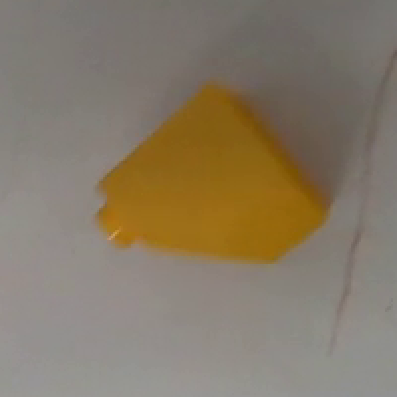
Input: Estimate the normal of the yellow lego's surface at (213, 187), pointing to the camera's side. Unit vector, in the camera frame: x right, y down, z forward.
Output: [-0.22, 0.06, -0.97]
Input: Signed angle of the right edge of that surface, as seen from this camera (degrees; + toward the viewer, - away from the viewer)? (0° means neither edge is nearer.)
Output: 12
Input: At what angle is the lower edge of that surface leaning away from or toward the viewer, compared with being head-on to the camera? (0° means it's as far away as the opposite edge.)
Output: Away by 3 degrees.
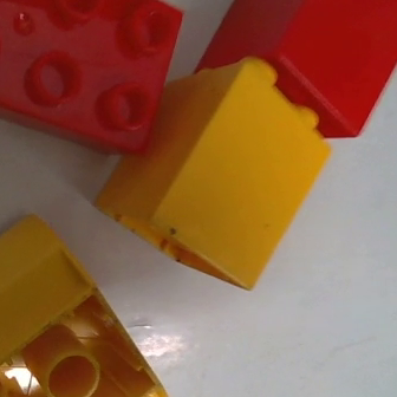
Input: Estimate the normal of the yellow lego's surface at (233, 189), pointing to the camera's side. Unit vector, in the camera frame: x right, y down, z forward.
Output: [0.55, 0.09, -0.83]
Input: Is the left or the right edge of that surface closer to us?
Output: Left.
